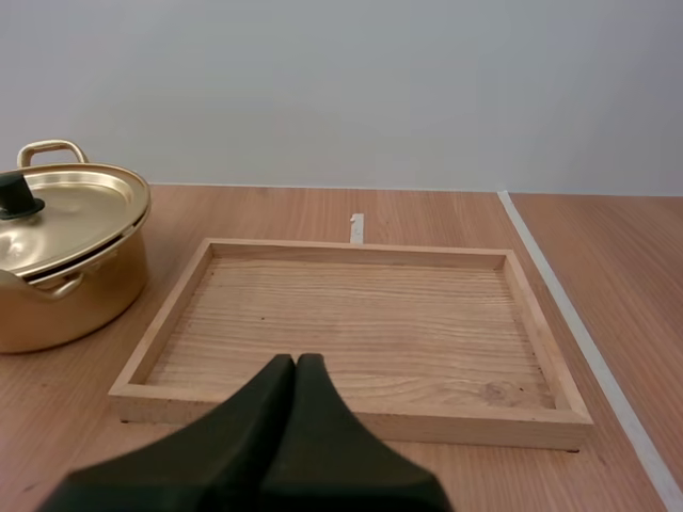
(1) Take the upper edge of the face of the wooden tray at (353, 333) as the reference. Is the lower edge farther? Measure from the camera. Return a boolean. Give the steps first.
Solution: Normal (right, down, forward): x=-0.01, y=-0.81, z=-0.59
Result: False
